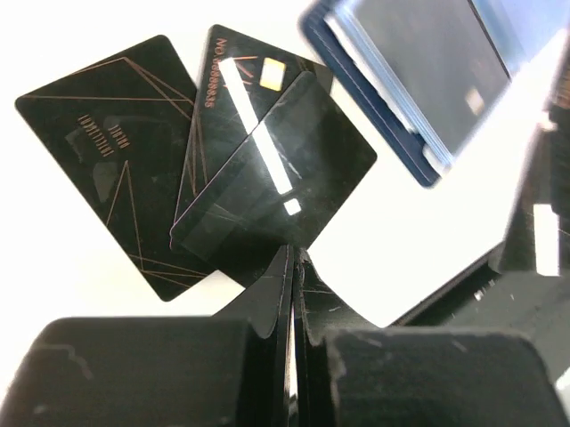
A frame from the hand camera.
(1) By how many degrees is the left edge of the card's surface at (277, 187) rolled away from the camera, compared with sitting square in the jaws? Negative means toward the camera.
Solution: -26
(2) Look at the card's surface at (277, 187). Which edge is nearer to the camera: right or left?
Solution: The left edge
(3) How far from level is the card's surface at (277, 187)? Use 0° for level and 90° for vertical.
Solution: 1 degree
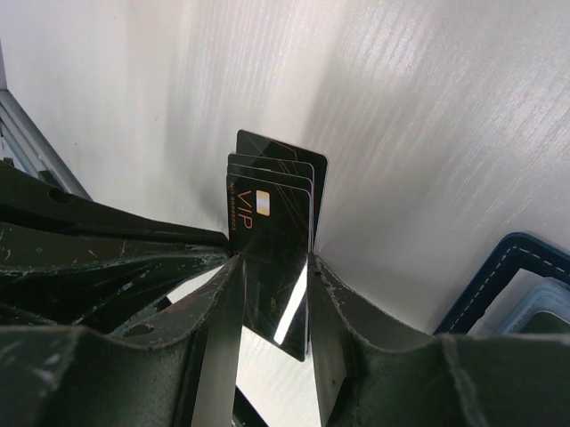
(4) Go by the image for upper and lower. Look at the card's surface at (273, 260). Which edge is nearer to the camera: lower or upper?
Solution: The upper edge
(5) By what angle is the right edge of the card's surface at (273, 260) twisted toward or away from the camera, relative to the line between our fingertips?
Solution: Toward the camera by 42 degrees
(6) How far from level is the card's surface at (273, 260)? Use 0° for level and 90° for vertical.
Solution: 1 degree
